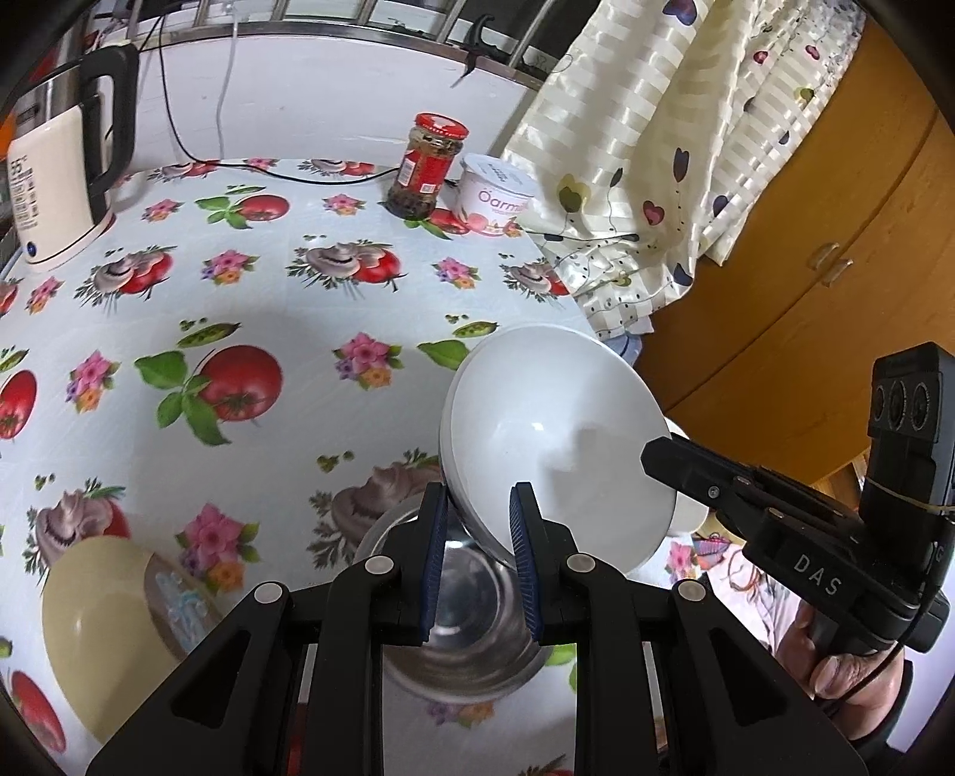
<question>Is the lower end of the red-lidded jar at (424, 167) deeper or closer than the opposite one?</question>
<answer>Deeper</answer>
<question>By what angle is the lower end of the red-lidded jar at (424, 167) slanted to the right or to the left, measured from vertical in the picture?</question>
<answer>Left by 19°</answer>
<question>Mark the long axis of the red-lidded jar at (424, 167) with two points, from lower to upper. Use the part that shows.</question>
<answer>(408, 219) and (442, 115)</answer>
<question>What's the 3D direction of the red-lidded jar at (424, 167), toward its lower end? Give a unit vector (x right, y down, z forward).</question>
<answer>x=-0.35, y=0.55, z=0.76</answer>
